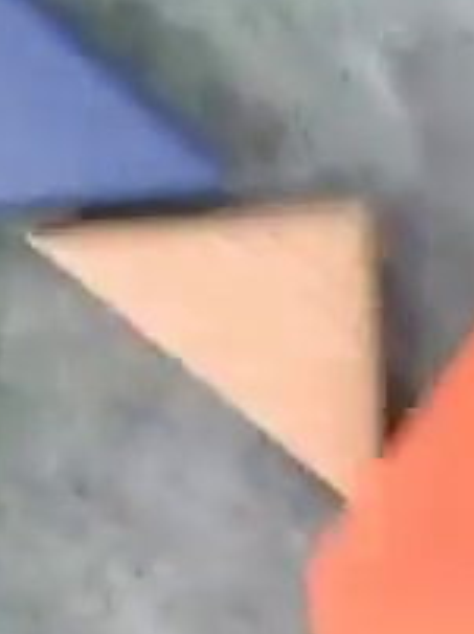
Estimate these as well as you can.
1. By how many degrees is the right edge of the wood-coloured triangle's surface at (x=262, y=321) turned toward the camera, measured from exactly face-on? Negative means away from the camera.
1
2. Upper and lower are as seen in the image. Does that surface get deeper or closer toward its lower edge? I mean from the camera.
Deeper.
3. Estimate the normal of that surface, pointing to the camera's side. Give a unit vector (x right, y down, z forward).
[-0.03, 0.17, -0.98]
